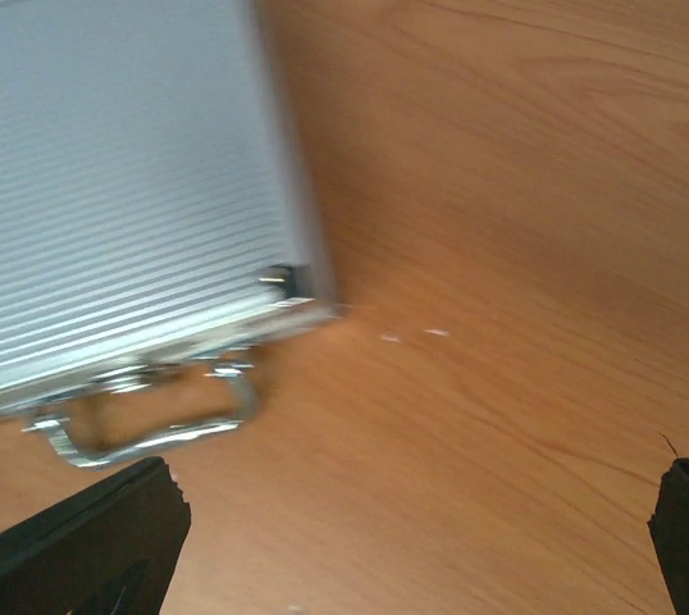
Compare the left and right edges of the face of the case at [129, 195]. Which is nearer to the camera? Right
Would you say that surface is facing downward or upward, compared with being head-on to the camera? Up
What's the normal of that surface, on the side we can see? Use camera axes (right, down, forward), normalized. (-0.20, -0.16, -0.97)
